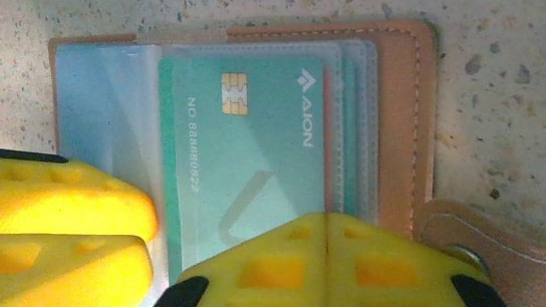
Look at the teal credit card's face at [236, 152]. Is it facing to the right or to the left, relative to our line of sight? left
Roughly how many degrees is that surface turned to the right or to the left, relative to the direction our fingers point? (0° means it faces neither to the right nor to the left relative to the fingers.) 29° left
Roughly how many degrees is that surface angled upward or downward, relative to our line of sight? 16° down
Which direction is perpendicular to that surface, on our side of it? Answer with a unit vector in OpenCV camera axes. x=-0.57, y=0.22, z=-0.79
